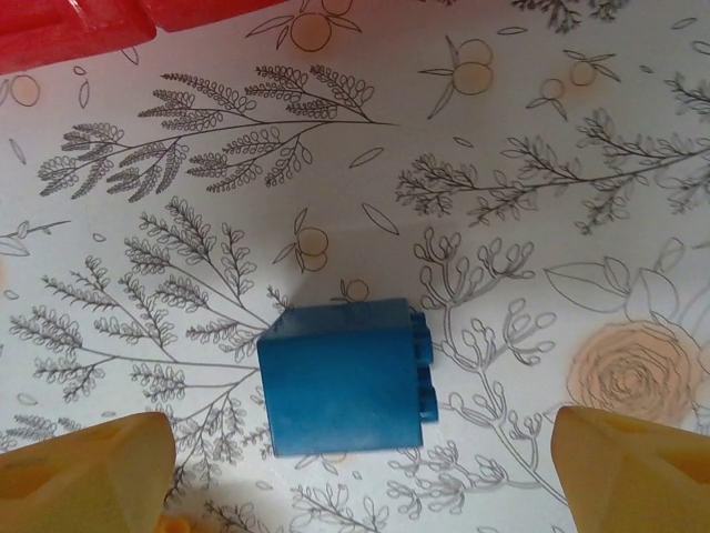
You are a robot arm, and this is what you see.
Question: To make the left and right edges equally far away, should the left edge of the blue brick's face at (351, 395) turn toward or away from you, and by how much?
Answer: Turn it 5 degrees toward me

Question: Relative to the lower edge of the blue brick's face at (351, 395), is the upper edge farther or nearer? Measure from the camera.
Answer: Nearer

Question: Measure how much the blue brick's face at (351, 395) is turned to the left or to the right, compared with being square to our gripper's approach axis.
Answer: 4 degrees to the left

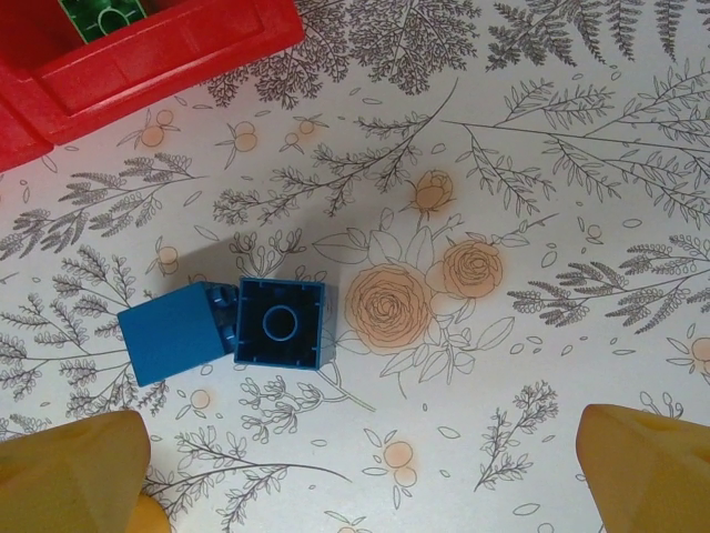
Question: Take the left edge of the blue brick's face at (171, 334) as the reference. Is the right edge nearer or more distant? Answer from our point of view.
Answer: Nearer

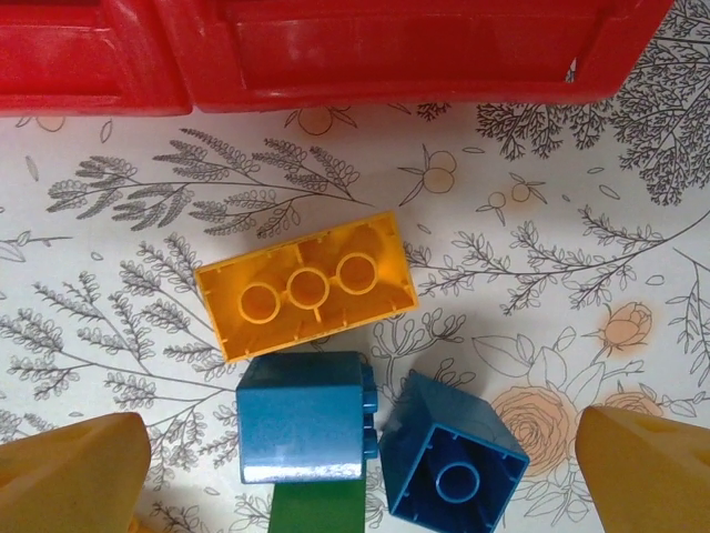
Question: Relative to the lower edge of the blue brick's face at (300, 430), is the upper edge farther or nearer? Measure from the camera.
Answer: Nearer

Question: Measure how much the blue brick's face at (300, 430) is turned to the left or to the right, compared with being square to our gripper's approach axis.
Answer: 3 degrees to the right

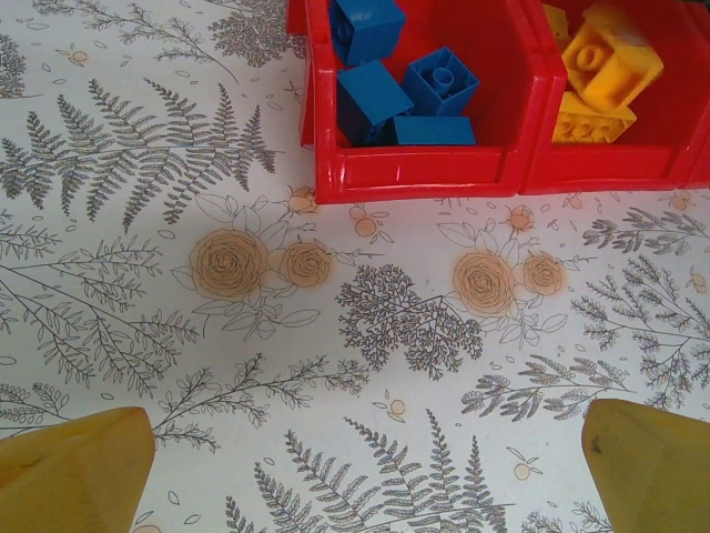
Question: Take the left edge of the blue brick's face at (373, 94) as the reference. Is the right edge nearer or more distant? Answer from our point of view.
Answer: More distant

